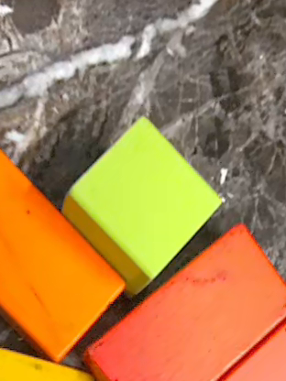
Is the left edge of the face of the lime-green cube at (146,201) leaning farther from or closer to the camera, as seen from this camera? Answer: closer
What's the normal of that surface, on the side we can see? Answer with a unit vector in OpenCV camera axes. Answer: x=0.21, y=-0.32, z=-0.92
